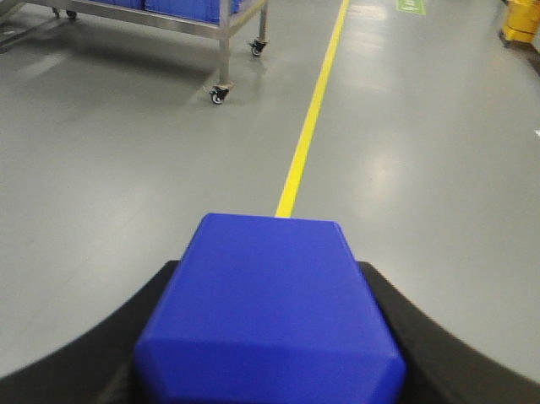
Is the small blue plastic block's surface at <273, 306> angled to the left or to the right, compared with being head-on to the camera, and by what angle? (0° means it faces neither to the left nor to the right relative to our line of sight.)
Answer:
to the right by 5°
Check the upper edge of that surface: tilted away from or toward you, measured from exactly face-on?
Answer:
away from me
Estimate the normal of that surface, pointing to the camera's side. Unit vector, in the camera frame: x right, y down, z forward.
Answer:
[0.05, -0.93, -0.37]
